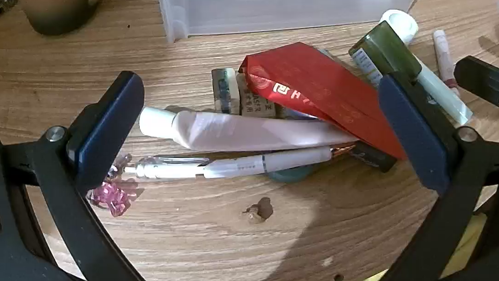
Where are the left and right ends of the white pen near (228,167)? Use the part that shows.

(123,167) and (332,151)

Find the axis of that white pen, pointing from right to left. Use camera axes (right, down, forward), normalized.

x=-0.98, y=0.13, z=0.13

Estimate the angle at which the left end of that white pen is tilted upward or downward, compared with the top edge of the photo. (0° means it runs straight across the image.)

downward by 4°

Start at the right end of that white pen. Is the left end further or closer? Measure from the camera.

further

